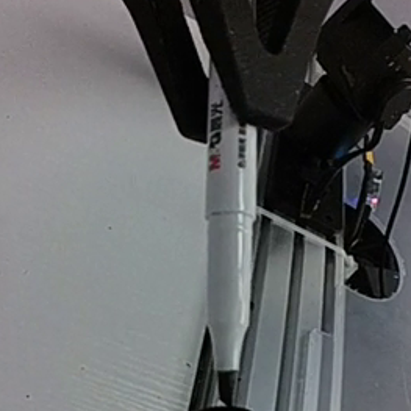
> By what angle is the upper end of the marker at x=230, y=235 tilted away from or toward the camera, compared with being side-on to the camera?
Away by 15°
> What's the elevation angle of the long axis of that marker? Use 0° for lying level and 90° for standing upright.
23°
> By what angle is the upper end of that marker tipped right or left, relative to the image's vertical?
Right by 1°
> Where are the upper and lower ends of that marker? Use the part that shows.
x=232, y=67 and x=228, y=403
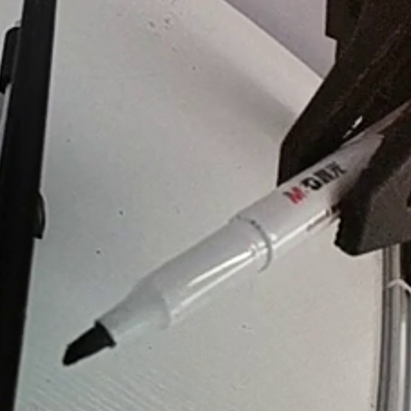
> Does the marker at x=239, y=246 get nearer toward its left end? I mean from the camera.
Yes
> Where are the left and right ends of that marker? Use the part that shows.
x=64, y=363 and x=409, y=121
